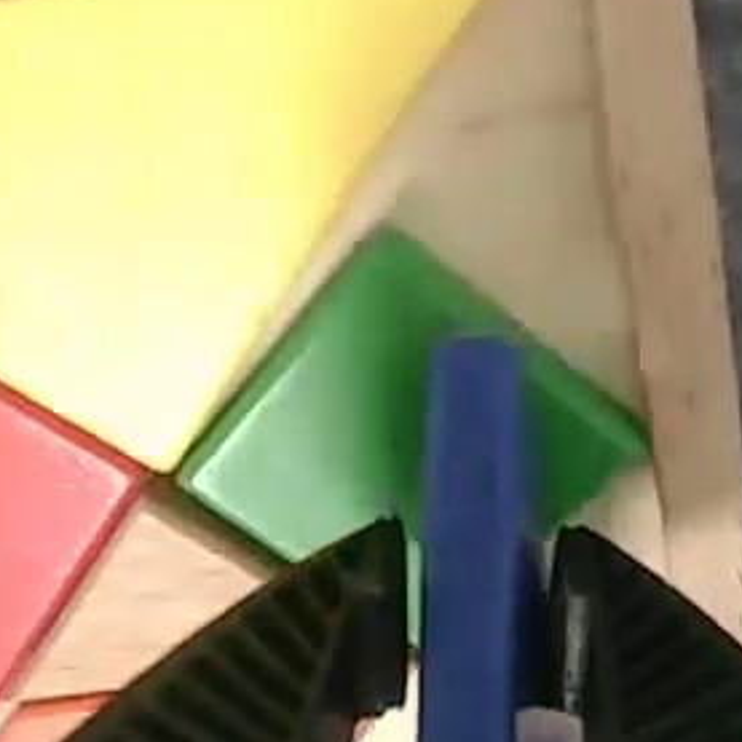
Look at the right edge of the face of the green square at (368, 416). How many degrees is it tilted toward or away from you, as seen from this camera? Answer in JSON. {"direction": "toward", "degrees": 5}
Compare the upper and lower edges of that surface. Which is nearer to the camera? upper
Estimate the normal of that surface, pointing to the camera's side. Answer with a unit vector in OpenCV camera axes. x=-0.08, y=0.37, z=-0.93
